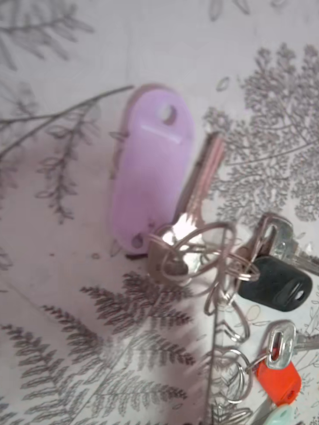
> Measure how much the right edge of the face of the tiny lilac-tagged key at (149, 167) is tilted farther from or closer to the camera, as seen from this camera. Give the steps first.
Normal (right, down, forward): (0.35, 0.17, -0.92)
Result: 19° farther
